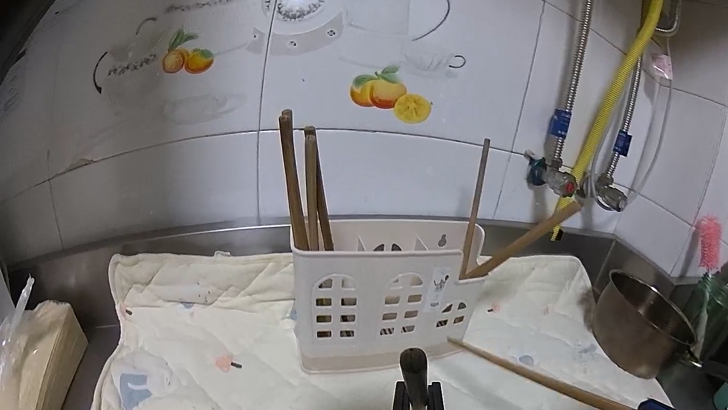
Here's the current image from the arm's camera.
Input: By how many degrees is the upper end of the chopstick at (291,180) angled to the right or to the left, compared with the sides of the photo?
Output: 7° to the left
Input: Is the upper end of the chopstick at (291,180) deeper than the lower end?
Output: no
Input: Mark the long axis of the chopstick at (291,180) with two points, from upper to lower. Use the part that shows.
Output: (285,110) and (302,251)
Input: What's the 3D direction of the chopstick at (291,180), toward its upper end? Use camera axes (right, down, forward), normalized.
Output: [-0.02, -0.88, -0.47]
